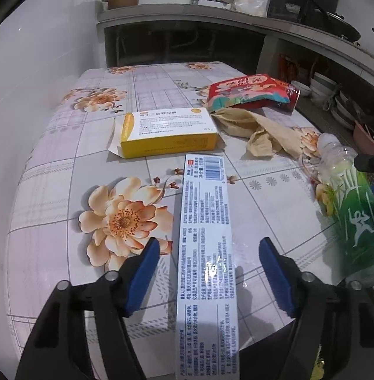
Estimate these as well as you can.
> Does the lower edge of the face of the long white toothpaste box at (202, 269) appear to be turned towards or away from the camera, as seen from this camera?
Towards
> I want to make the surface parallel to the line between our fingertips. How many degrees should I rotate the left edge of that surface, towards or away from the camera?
Turn it 7° away from the camera
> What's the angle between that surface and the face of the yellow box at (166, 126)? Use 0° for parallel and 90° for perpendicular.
2°
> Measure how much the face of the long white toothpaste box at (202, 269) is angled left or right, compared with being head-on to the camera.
6° right
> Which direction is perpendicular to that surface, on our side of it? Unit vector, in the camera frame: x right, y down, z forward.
(0.04, -0.61, -0.79)
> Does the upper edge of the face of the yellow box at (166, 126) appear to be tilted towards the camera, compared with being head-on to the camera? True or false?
False
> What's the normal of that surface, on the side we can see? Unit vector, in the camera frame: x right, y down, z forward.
(0.04, -0.58, -0.81)
